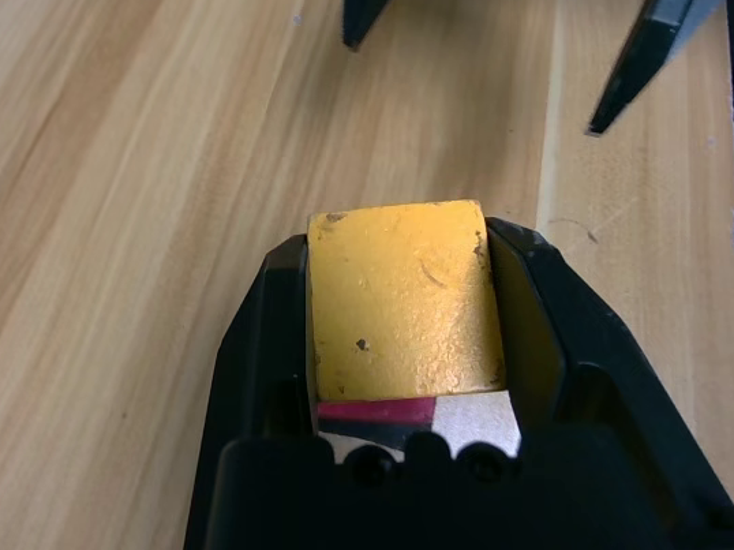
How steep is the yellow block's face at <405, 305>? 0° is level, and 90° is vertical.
5 degrees.
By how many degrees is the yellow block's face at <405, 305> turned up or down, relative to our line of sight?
9 degrees up.
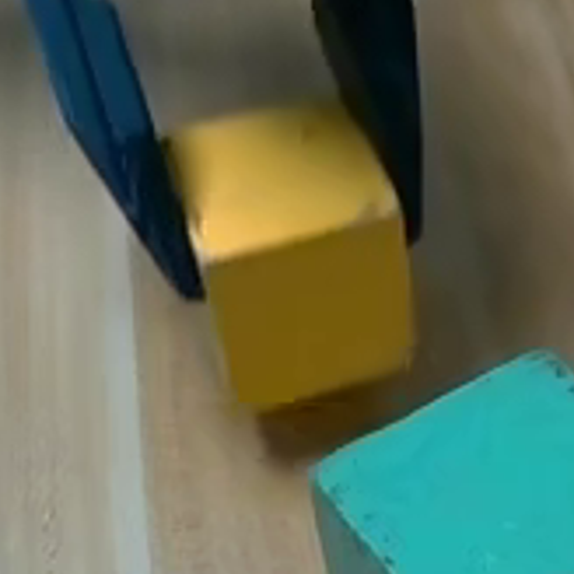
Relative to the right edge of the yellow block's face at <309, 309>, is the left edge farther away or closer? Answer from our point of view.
Closer.
